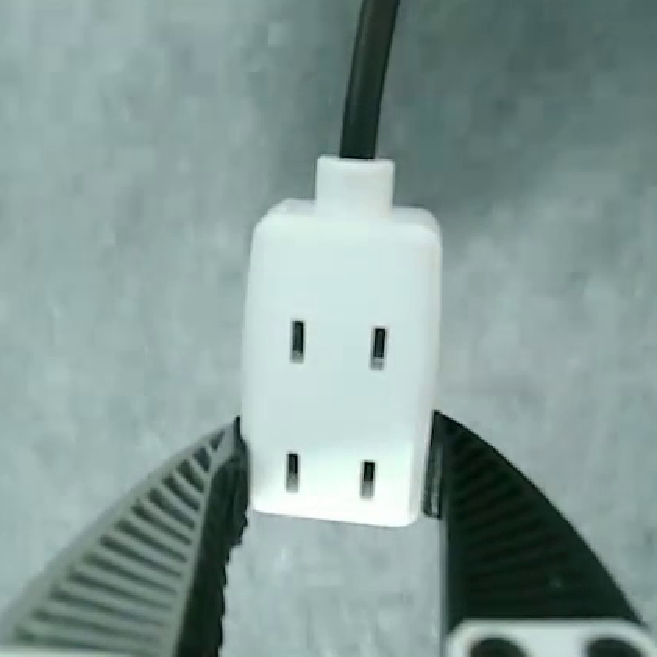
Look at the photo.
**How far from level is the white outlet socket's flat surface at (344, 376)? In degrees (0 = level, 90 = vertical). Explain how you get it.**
Normal (right, down, forward): [-0.08, 0.25, -0.97]
Up: [-0.07, 0.35, -0.93]
Result: 6 degrees

